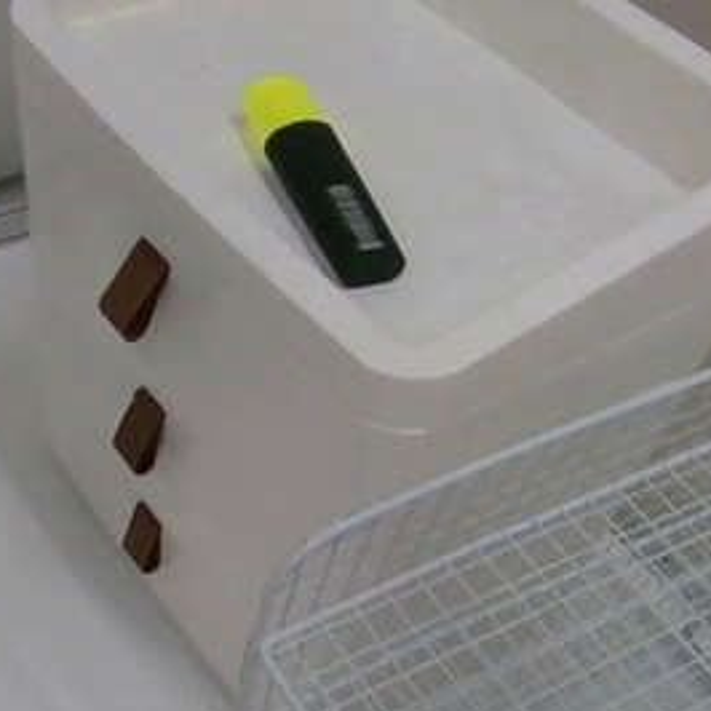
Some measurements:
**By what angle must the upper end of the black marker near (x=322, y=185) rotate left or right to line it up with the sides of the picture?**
turn it right by 30 degrees

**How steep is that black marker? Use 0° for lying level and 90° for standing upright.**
5 degrees

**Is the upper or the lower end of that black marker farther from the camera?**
the upper end

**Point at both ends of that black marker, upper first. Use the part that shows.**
(x=260, y=78) and (x=381, y=286)

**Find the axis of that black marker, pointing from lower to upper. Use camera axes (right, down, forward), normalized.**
x=-0.39, y=-0.70, z=0.60

